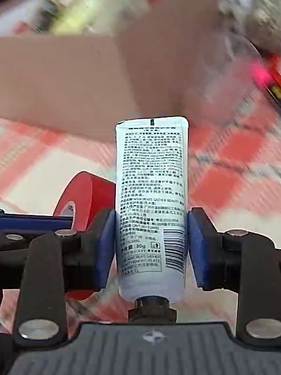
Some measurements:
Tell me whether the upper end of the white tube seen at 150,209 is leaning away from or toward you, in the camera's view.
away
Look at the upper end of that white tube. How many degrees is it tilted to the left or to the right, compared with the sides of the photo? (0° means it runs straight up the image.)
right by 2 degrees
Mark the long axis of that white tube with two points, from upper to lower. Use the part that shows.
153,116 and 147,302
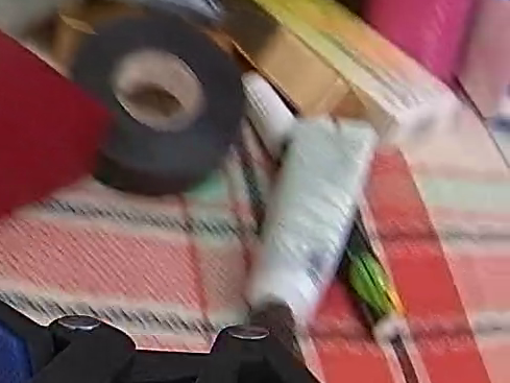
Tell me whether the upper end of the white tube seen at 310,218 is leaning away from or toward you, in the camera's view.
away
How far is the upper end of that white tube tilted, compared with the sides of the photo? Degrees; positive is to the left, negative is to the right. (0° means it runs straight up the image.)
-18
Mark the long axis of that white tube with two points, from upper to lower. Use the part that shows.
339,114 and 273,320
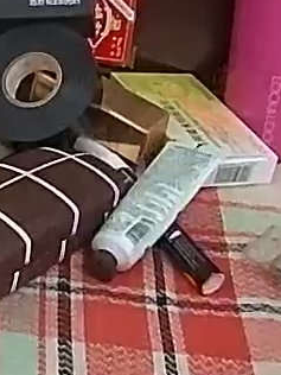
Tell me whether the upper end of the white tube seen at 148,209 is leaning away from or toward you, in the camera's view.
away
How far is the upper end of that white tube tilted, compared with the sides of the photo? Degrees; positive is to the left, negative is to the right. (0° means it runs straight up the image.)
-39
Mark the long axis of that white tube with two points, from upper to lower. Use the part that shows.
201,142 and 95,274
